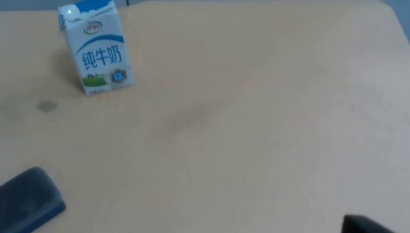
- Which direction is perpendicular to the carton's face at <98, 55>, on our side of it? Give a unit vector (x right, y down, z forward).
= x=0.31, y=0.65, z=-0.69
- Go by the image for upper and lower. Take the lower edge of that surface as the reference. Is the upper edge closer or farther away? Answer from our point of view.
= Closer.
